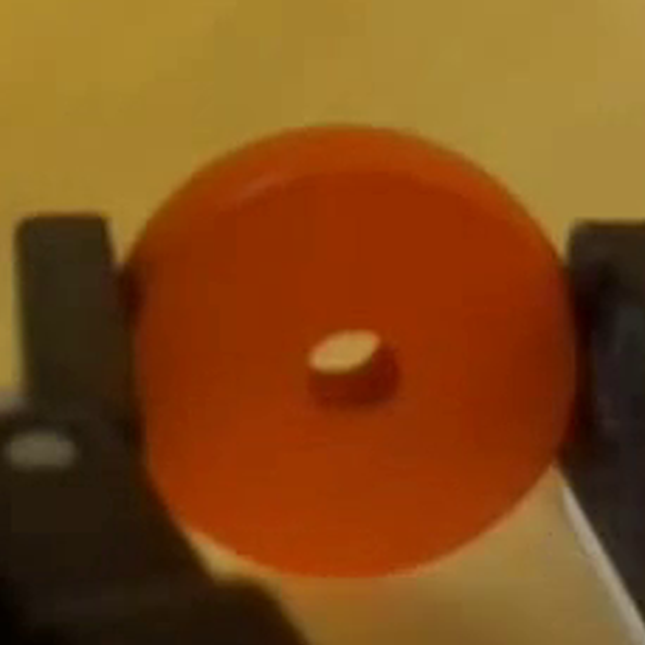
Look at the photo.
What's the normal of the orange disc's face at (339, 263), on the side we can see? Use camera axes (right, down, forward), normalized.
x=0.16, y=0.38, z=-0.91

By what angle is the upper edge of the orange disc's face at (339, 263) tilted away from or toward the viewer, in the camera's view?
Toward the viewer by 21°

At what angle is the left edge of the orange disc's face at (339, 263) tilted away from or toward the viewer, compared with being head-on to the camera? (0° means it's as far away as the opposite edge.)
Toward the viewer by 10°

